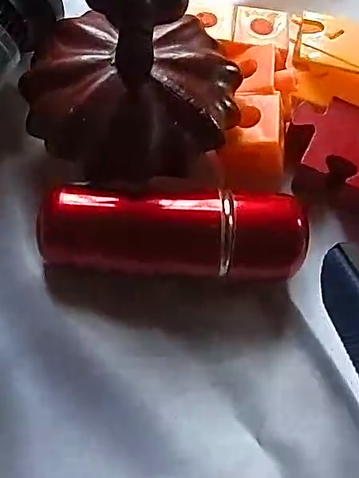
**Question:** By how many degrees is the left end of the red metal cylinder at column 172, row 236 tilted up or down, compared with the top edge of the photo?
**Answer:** up by 3°

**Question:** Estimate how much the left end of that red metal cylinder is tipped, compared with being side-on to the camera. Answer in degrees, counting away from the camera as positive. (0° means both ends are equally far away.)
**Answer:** -1

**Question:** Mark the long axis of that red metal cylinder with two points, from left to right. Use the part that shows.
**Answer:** column 37, row 224 and column 308, row 240

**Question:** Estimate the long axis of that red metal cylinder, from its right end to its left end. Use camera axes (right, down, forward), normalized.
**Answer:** x=-1.00, y=-0.06, z=-0.04

